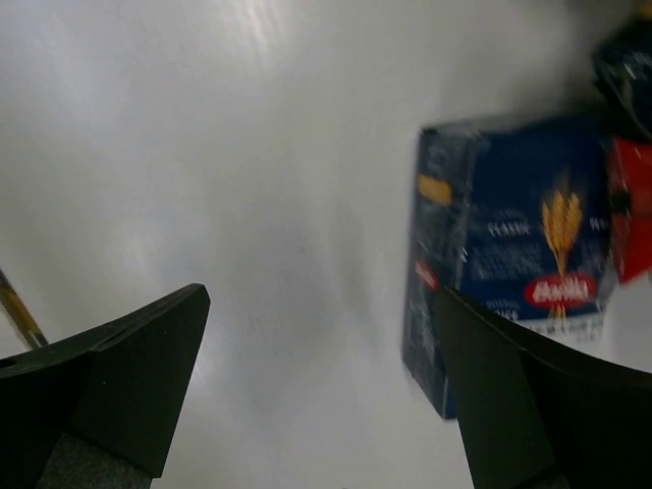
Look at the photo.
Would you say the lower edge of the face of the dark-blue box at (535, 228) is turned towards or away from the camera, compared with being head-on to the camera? Away
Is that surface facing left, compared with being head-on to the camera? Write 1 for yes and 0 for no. 0
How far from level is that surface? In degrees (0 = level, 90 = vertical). 9°
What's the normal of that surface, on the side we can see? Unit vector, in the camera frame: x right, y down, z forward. [0.19, 0.21, -0.96]
